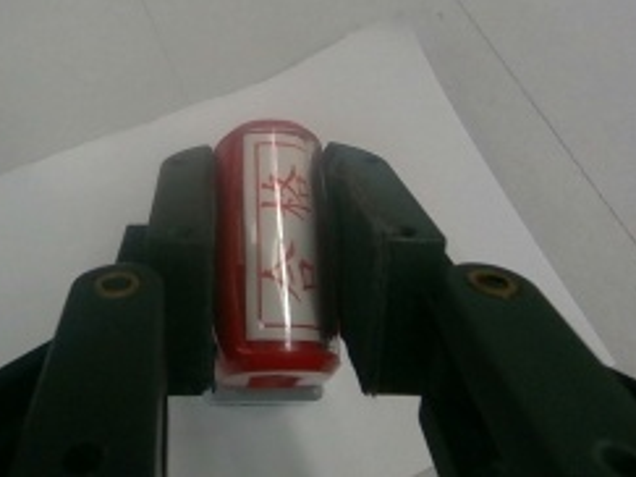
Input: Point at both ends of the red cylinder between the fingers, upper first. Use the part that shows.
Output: (262, 122) and (277, 389)
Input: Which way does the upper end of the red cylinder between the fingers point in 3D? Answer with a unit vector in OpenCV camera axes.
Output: (-0.08, -0.95, 0.30)
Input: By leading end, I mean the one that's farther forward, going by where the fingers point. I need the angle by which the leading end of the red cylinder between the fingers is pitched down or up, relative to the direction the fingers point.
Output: up by 46 degrees
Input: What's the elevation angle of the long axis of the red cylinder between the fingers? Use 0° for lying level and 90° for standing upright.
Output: 0 degrees
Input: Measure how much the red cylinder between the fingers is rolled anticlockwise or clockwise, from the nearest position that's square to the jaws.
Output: anticlockwise by 2 degrees
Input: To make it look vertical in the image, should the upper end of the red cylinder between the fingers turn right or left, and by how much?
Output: turn it right by 3 degrees
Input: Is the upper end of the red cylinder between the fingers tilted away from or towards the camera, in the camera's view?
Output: away
